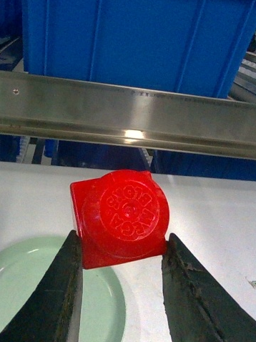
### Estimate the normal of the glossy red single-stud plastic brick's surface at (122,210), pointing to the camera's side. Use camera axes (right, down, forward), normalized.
x=0.19, y=-0.45, z=-0.87

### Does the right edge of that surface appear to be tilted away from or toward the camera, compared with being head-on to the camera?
away

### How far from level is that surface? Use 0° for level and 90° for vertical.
23 deg

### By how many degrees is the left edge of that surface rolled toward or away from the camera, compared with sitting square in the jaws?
5 deg toward

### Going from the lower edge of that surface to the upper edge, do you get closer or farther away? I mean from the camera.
farther away

